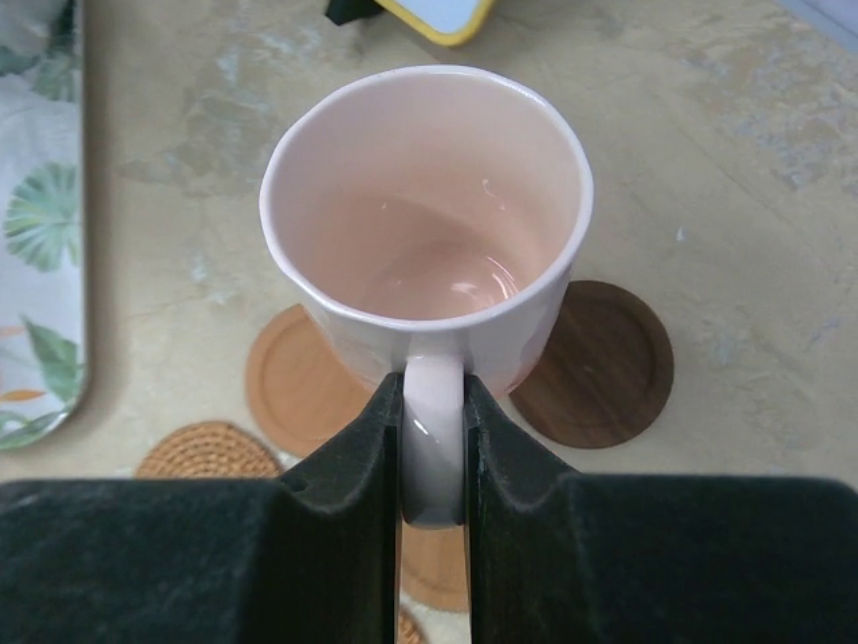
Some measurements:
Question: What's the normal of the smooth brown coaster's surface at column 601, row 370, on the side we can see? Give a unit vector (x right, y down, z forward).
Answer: (-0.11, -0.15, -0.98)

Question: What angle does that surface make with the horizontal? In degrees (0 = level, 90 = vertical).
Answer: 1°.

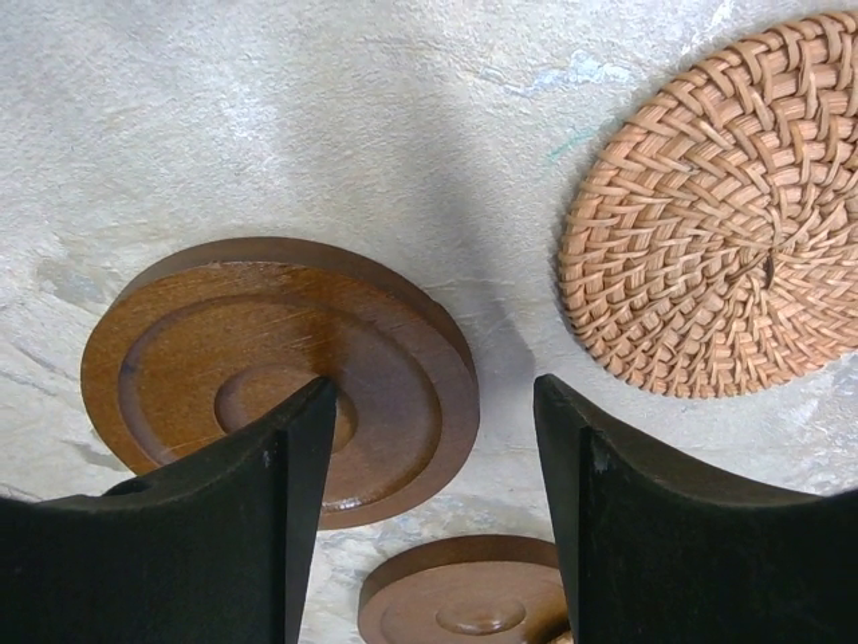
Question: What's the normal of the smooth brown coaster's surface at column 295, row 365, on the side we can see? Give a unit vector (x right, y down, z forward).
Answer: (0.01, 0.60, -0.80)

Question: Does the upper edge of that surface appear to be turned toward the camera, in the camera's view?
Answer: Yes.

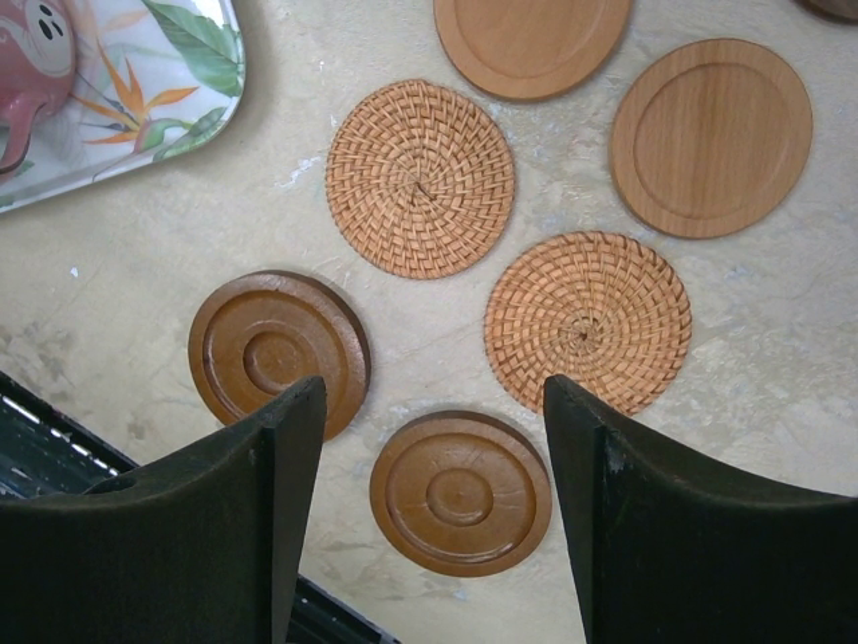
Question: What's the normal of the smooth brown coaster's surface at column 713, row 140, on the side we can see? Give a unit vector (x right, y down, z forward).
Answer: (-0.15, 0.26, -0.95)

